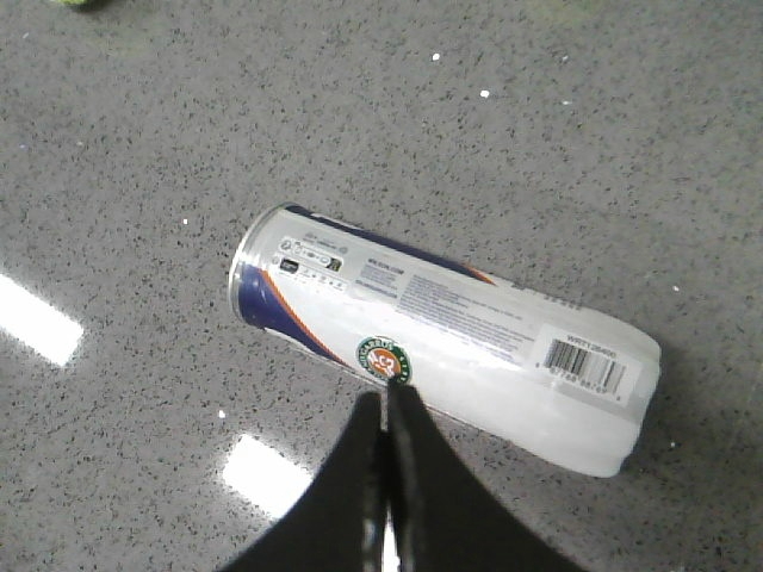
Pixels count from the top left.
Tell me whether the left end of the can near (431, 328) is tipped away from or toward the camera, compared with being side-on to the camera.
Away
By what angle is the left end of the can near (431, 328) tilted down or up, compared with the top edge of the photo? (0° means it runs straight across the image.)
Up by 24 deg
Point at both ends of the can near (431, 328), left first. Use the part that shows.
(240, 243) and (642, 423)
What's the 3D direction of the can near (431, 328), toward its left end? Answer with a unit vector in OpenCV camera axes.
x=-0.86, y=-0.37, z=0.34
